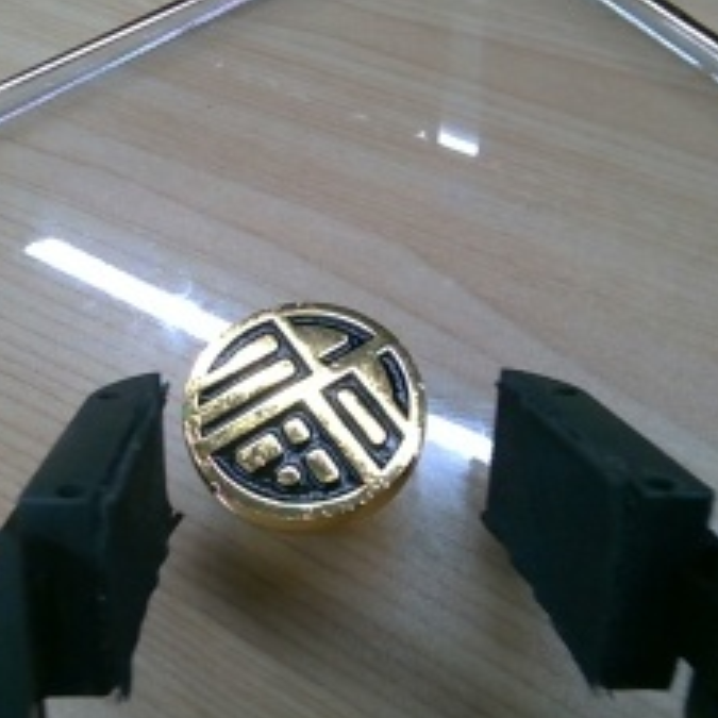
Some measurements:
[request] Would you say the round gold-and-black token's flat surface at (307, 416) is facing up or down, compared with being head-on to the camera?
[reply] Up
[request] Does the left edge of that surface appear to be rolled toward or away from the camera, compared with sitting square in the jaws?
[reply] Away
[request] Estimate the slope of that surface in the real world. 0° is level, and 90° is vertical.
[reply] 3 deg
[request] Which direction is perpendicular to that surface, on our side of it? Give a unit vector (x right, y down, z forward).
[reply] x=-0.04, y=-0.48, z=-0.88
